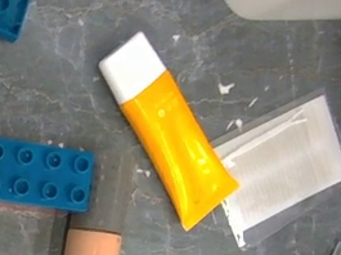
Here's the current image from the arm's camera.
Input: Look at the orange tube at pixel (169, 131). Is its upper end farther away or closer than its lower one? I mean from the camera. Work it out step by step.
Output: Ends: upper (121, 45); lower (215, 216)
Axis, lower to upper (right, down, forward): x=-0.48, y=-0.84, z=-0.26
Result: closer
